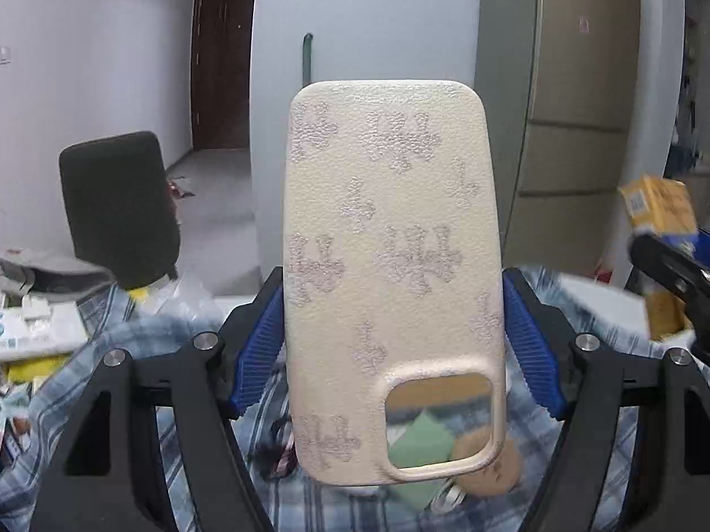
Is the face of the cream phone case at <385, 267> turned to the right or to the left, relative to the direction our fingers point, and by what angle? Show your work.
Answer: Normal (right, down, forward): x=-0.02, y=-0.07, z=-1.00
Fingers: x=0.10, y=-0.49, z=0.87
Result: 6 degrees right
